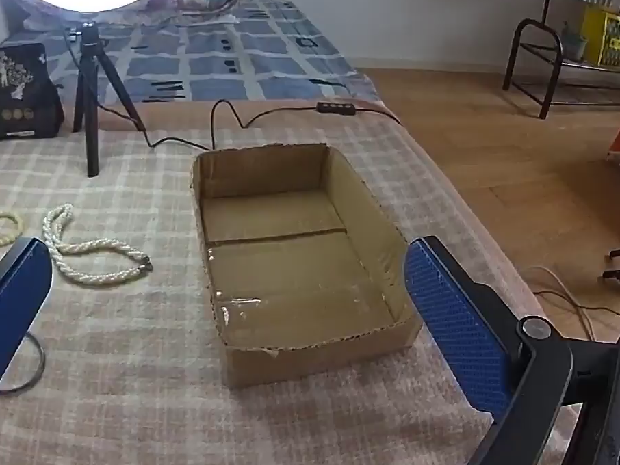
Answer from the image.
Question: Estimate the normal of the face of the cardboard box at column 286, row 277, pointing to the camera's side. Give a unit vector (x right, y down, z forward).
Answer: x=0.12, y=-0.74, z=-0.67

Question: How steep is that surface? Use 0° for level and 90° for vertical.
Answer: 1 degree

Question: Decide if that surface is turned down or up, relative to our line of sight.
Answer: up

